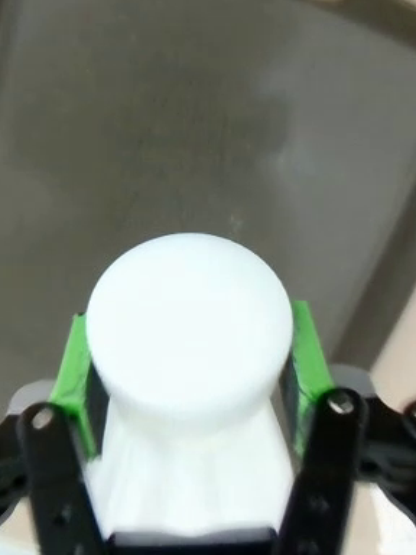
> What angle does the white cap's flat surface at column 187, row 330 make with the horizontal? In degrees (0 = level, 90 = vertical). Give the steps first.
Normal (right, down, forward): (0.05, -0.53, -0.84)
Up: (0.06, 0.47, -0.88)
Result: 60 degrees.
